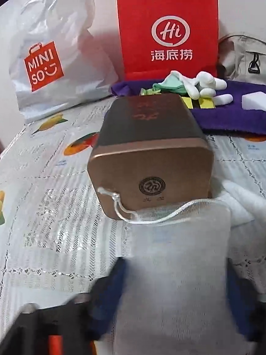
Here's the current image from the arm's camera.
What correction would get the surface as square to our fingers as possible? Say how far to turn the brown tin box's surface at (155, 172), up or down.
turn it up by 33 degrees
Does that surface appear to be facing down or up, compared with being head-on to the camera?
down
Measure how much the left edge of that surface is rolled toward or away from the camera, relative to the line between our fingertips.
toward by 8 degrees
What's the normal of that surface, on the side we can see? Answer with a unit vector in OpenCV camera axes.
(-0.02, 0.60, -0.80)
